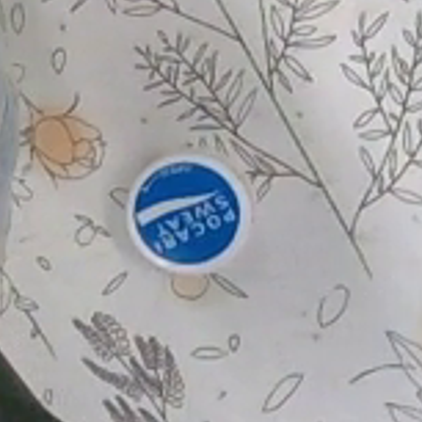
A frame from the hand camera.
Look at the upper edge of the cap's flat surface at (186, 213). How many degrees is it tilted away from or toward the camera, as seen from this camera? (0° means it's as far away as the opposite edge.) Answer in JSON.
{"direction": "toward", "degrees": 6}
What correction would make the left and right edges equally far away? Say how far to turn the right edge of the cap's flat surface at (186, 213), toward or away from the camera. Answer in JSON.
{"turn": "away", "degrees": 6}
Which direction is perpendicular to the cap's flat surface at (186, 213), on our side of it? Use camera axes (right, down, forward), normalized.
x=-0.08, y=0.10, z=-0.99
